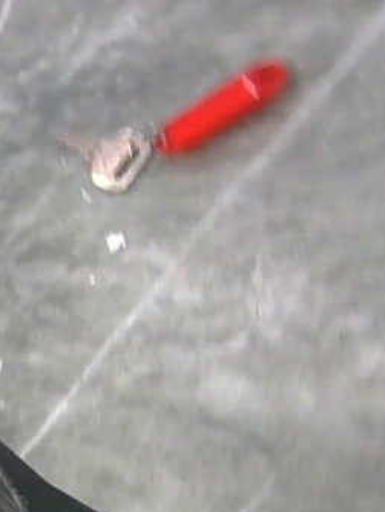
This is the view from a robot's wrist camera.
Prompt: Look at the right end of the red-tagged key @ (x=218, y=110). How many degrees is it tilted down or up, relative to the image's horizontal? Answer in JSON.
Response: {"direction": "up", "degrees": 34}

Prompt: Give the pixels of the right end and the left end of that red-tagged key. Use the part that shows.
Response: (x=285, y=66) and (x=157, y=151)

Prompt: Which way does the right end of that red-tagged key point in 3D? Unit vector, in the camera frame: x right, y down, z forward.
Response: x=0.86, y=-0.51, z=-0.04

